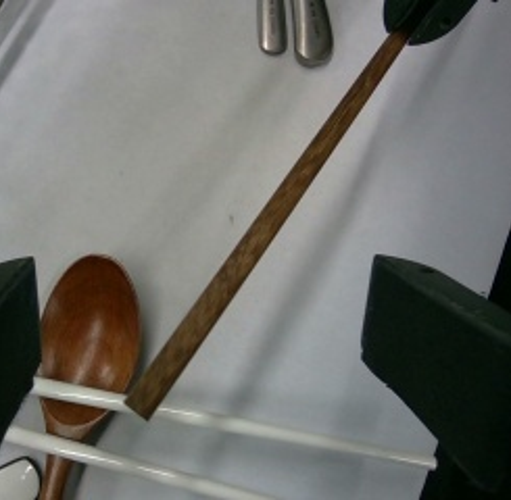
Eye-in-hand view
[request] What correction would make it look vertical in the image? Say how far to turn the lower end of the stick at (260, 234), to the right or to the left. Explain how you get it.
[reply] Ends: lower (134, 411); upper (402, 31)
Result: Turn it right by 35 degrees.
